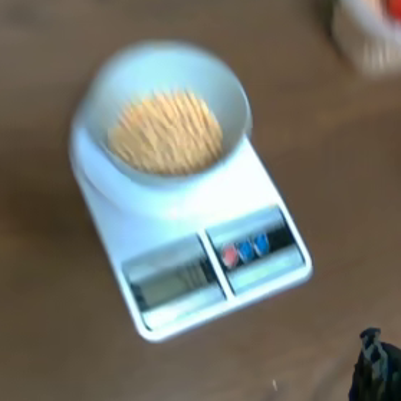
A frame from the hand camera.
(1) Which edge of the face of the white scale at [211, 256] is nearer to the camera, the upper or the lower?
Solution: lower
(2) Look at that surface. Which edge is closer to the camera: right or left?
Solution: left
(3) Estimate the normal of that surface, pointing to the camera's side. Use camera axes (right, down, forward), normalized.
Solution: x=0.21, y=-0.31, z=-0.93
